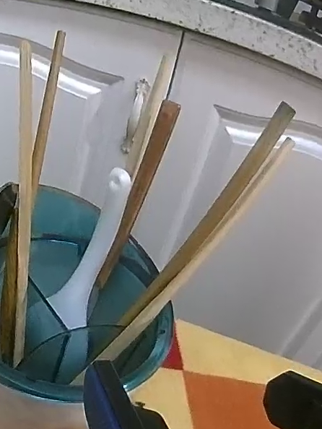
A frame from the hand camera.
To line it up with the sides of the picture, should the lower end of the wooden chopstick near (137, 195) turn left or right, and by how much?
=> Turn it 21 deg right.
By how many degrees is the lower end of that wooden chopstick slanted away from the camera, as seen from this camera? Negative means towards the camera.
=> 10
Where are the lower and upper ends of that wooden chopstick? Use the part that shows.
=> (99, 288) and (172, 101)
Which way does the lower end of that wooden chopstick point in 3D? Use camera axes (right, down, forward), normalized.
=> [-0.39, 0.90, 0.19]
